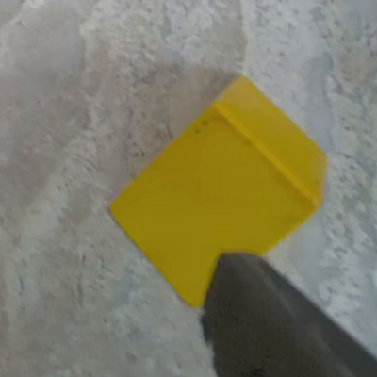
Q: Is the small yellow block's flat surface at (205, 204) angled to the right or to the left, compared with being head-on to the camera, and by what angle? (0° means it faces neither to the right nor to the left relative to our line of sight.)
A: 15 degrees to the left
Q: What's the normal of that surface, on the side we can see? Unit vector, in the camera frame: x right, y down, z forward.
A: [-0.27, 0.28, -0.92]
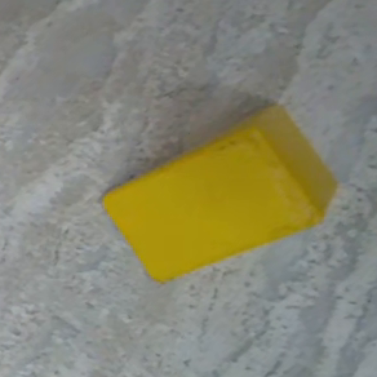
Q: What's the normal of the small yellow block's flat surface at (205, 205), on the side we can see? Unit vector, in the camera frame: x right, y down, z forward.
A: [-0.21, 0.18, -0.96]
